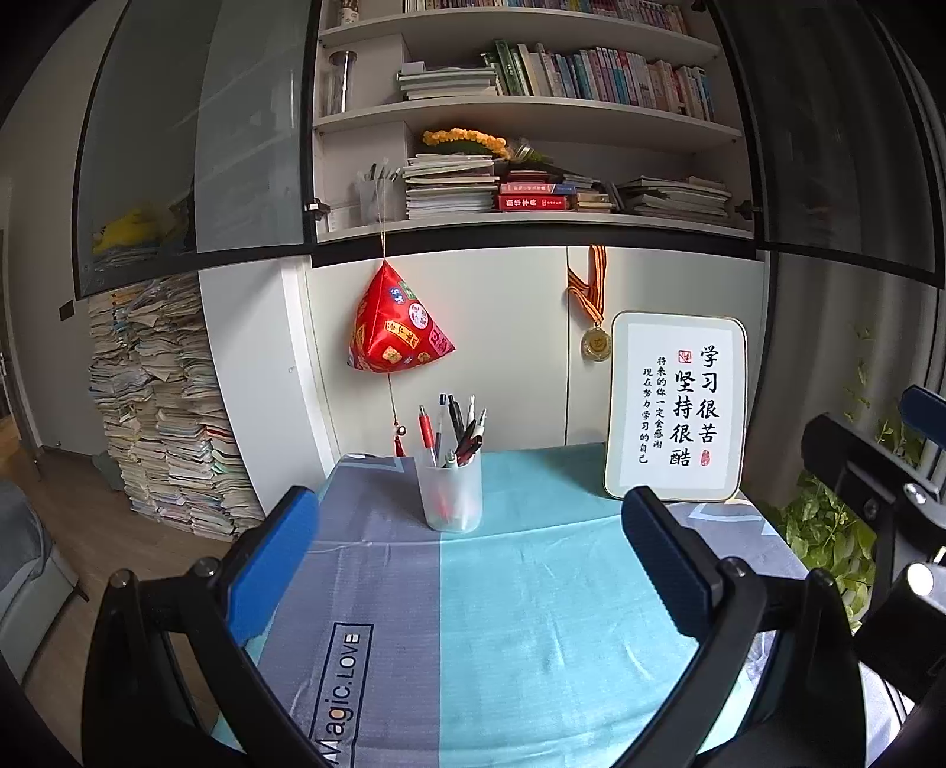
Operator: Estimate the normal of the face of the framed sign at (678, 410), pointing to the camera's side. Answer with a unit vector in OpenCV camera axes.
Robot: (-0.30, -0.08, -0.95)
